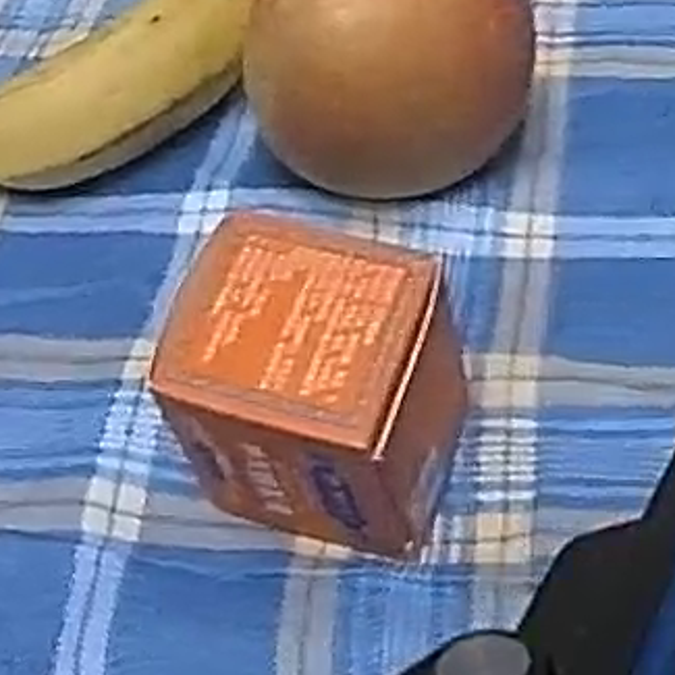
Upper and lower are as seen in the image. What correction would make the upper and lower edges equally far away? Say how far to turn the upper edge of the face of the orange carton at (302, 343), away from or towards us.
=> Turn it towards us by 36°
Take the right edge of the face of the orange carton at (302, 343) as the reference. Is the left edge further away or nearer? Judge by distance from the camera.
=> Further away
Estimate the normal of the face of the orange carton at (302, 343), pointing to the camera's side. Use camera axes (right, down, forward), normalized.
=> x=-0.19, y=-0.58, z=-0.79
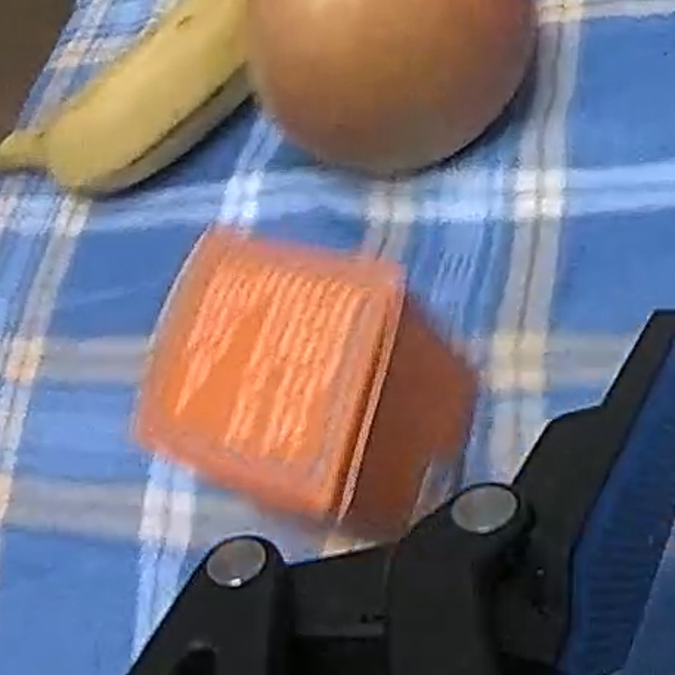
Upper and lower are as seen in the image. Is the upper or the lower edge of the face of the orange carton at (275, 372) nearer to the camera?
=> Lower
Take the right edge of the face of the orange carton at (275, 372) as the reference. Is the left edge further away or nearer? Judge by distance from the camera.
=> Further away
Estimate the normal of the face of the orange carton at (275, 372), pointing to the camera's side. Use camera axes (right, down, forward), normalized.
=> x=-0.42, y=-0.40, z=-0.81
